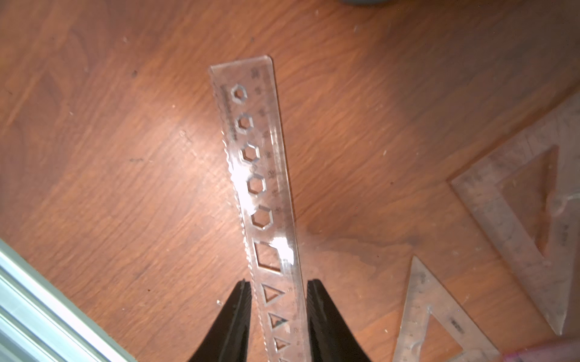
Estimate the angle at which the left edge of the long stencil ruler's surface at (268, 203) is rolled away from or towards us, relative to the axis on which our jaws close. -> Away from us by 3 degrees.
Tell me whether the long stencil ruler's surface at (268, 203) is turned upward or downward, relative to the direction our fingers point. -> Upward.
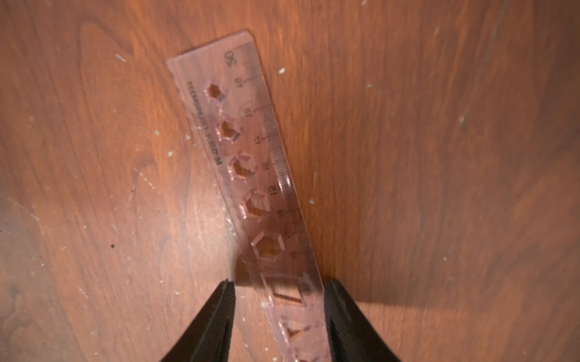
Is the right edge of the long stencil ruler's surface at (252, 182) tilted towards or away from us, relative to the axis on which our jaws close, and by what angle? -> Towards us by 6 degrees.
